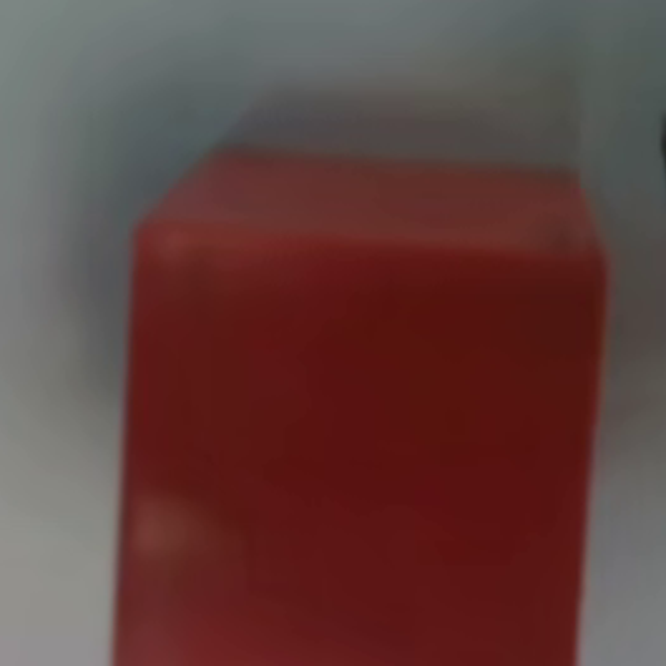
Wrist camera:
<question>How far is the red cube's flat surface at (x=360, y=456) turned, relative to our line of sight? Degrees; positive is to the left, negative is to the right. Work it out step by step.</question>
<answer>Normal (right, down, forward): (-0.06, 0.23, -0.97)
Result: 2</answer>
